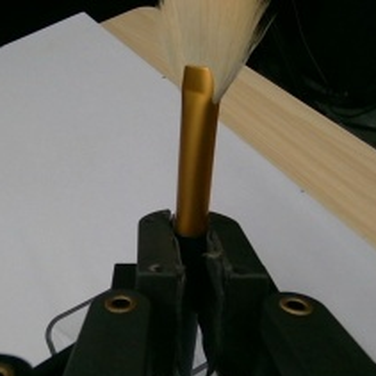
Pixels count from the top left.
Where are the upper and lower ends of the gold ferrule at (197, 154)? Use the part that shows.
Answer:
(202, 66) and (192, 236)
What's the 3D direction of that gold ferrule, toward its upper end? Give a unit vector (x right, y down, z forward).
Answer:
(0.04, -0.93, -0.36)
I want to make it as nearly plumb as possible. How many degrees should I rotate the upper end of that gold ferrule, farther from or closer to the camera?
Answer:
Turn it 29° closer to the camera
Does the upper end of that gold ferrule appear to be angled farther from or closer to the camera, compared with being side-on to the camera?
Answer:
Closer
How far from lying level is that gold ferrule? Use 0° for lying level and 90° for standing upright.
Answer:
61°
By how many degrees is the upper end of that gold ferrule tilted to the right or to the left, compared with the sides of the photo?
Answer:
3° right
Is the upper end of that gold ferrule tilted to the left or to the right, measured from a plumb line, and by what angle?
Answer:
6° right
